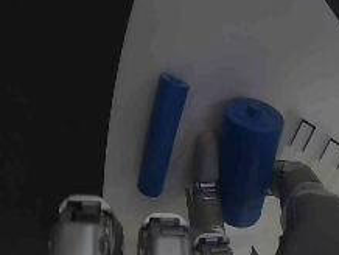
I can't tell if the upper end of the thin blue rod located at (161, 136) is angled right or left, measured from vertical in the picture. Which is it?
right
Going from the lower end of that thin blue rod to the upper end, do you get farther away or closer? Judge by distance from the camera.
closer
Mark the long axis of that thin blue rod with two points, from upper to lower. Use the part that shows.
(175, 77) and (149, 197)
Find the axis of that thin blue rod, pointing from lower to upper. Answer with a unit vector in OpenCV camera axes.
(0.26, -0.90, -0.35)
